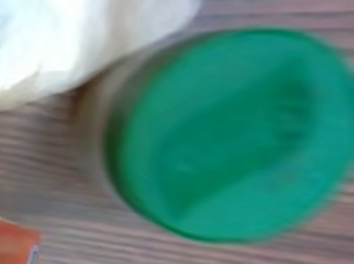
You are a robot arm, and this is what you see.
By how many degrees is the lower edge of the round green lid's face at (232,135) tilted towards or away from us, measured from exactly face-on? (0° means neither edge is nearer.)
7° away from us.
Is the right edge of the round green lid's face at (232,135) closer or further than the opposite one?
Further.
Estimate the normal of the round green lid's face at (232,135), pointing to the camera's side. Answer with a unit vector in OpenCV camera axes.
(0.33, 0.10, -0.94)
